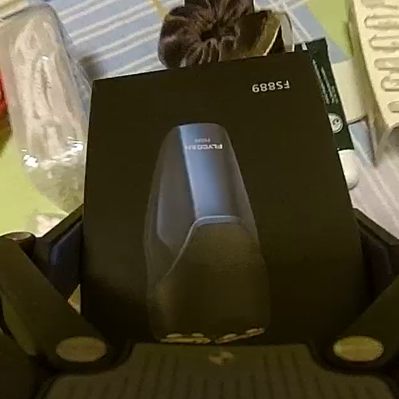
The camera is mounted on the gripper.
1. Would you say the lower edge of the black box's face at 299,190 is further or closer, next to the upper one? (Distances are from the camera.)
Closer.
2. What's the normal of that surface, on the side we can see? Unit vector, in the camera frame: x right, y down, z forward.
[-0.14, -0.39, -0.91]
